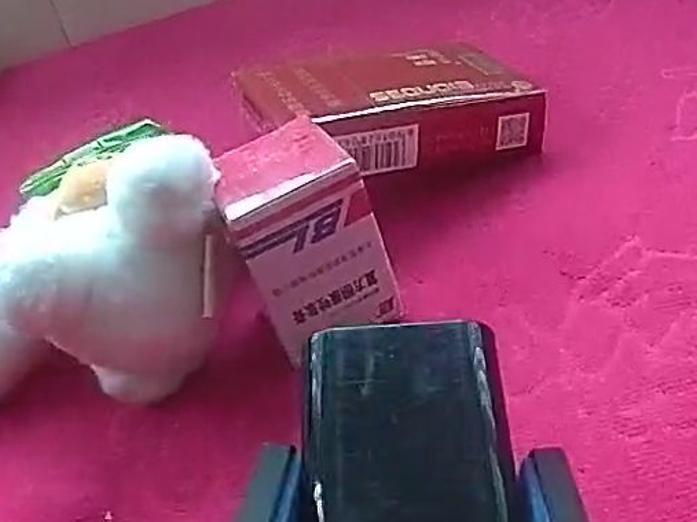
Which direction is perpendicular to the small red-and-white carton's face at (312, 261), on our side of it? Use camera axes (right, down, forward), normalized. (0.40, 0.46, -0.79)
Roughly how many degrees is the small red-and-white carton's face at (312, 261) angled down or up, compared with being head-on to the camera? 30 deg down.
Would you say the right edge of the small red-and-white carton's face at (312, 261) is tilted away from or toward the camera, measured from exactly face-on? Away from the camera.
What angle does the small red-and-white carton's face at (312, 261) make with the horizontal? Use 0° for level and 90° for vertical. 89 deg.
